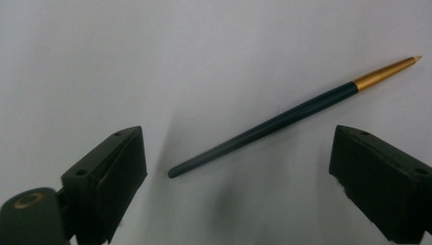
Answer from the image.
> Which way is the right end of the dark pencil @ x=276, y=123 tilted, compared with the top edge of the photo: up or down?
up
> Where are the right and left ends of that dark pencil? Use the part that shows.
x=419, y=55 and x=168, y=175
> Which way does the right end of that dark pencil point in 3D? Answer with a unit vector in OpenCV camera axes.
(0.90, -0.43, 0.00)
